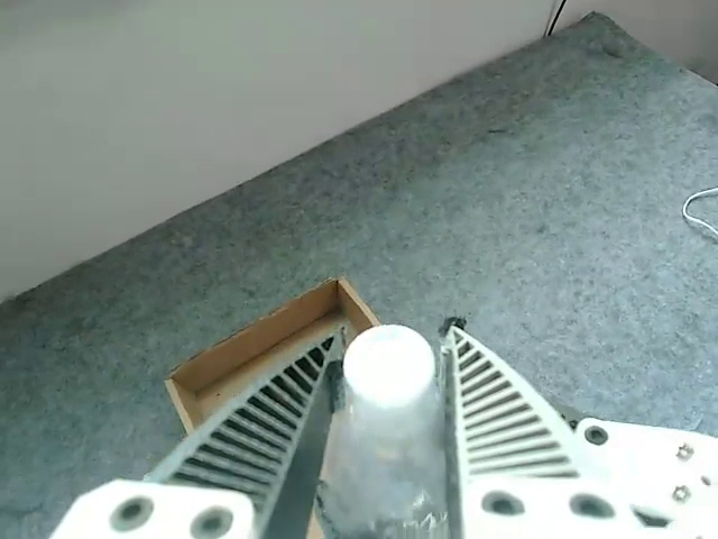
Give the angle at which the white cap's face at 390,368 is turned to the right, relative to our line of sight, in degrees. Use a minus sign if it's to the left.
-4
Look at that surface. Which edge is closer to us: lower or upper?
the lower edge
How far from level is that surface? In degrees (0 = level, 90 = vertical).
14°
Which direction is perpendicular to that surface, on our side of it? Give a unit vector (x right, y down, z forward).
x=-0.10, y=-0.73, z=-0.67
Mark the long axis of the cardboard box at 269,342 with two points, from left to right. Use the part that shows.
172,407 and 356,283
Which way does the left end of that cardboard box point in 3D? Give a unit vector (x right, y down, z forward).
x=-0.81, y=0.54, z=-0.23
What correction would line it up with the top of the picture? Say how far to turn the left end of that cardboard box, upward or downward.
turn it 34° upward
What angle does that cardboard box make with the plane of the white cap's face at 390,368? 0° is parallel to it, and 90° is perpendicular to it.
9°
